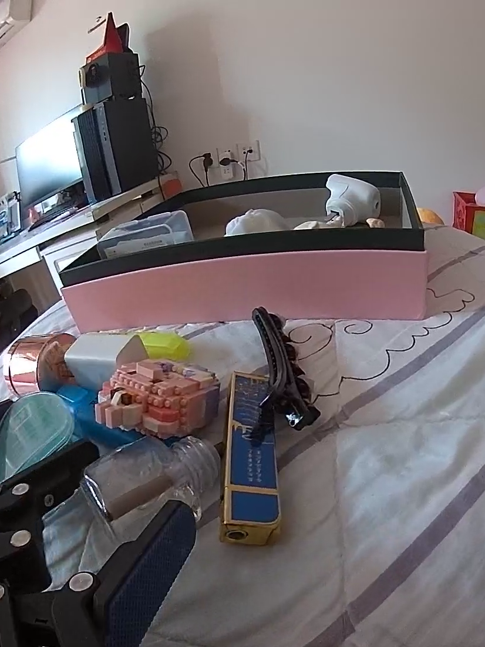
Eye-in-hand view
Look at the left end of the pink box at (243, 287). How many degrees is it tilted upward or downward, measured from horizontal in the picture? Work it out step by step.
Ends: left (63, 312); right (427, 285)
Result: 4° down

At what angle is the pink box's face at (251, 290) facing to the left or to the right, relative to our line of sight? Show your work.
Normal (right, down, forward): (-0.31, 0.53, -0.79)
Result: 19° left

